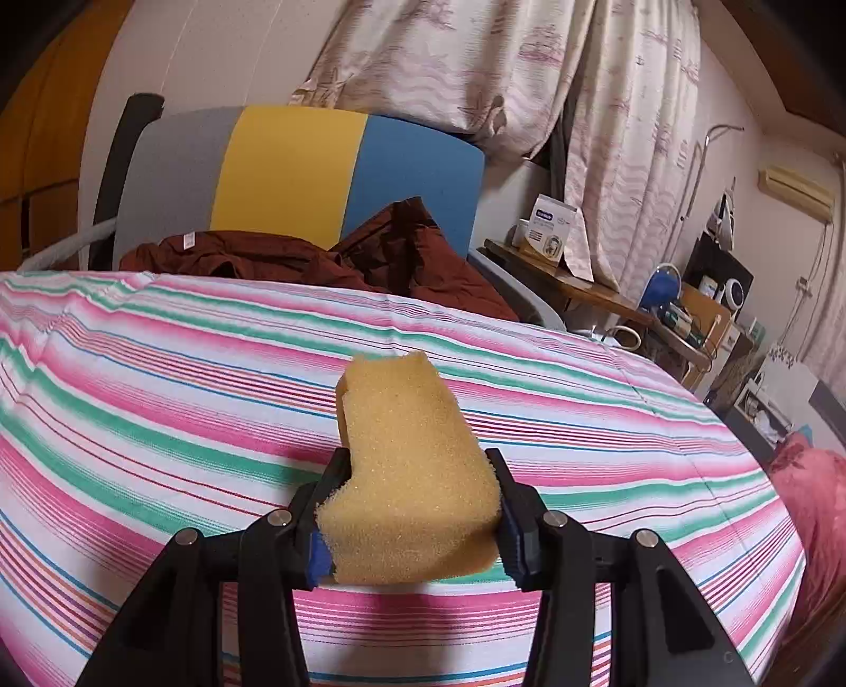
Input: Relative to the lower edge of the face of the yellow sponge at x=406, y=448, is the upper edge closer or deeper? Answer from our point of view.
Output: deeper
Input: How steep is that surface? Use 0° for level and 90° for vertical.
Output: 13 degrees
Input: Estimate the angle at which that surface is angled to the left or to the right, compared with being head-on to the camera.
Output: right by 7 degrees
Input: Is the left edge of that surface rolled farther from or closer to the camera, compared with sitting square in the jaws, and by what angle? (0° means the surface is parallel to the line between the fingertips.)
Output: closer by 6 degrees
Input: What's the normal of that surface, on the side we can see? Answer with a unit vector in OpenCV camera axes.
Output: [0.13, -0.79, -0.60]
